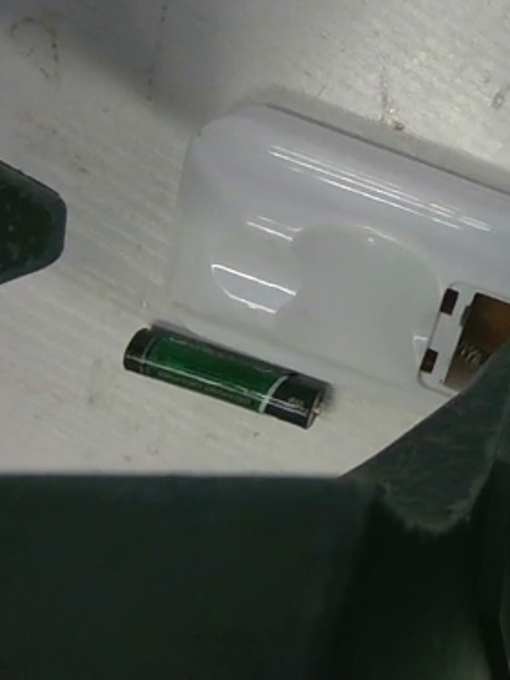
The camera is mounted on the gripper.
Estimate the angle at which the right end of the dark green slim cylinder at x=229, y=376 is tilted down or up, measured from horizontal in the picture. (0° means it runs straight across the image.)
19 deg down
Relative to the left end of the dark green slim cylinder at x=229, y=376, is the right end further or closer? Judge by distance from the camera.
Closer
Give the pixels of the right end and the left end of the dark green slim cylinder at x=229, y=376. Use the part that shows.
x=322, y=407 and x=130, y=342
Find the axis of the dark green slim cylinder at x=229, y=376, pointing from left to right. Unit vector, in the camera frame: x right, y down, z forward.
x=0.90, y=0.34, z=-0.29
